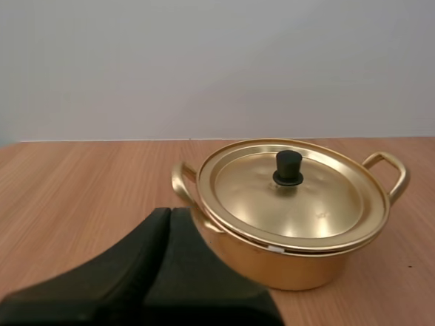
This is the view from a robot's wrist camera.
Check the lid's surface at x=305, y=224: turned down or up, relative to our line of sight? Up
